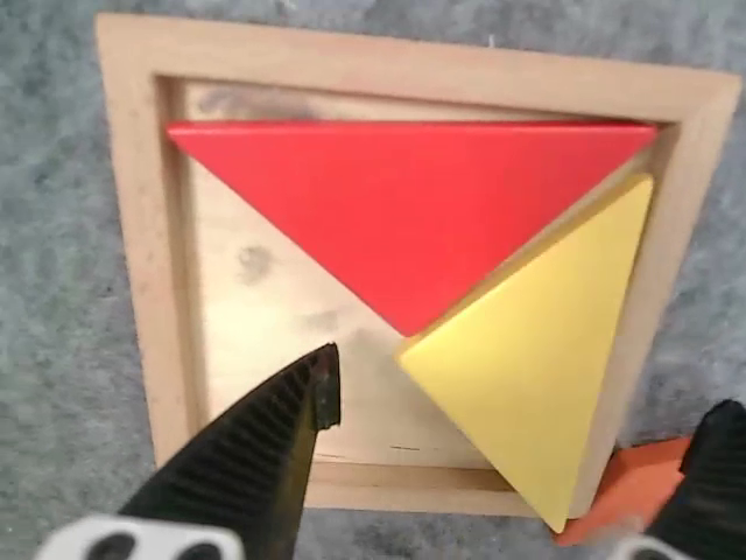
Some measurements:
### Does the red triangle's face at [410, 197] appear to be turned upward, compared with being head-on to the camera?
No

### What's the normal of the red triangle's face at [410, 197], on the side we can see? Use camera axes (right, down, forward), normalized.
(0.03, 0.47, -0.88)

